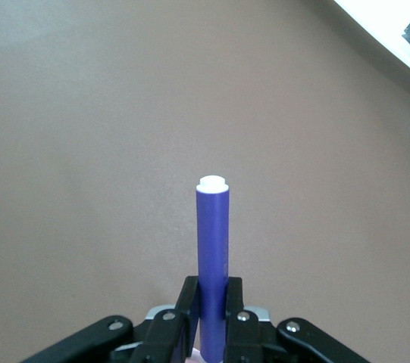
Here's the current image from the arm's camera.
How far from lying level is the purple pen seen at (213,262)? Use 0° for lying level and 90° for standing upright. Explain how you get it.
Ends: upper (214,175); lower (213,362)
Axis, lower to upper (right, down, forward): x=0.00, y=-0.97, z=-0.23
Up: x=0.09, y=-0.41, z=-0.91
Result: 37 degrees
